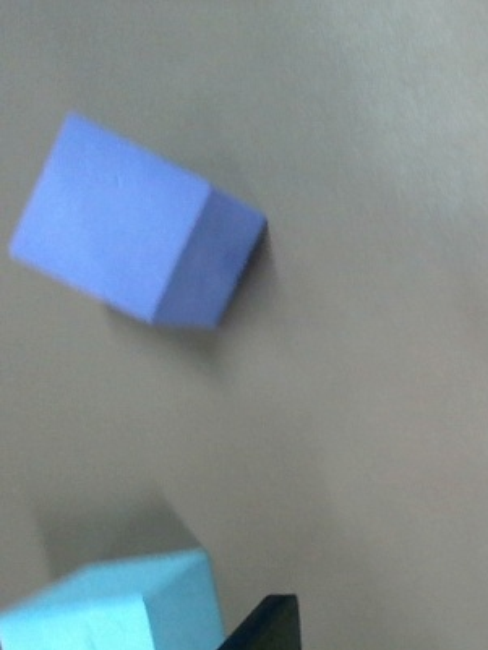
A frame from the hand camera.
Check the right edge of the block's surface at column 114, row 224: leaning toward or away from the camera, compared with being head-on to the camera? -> Toward
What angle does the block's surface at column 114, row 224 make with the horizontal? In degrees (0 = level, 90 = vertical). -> 1°
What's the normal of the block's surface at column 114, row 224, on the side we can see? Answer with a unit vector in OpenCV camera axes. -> x=-0.35, y=-0.04, z=-0.94
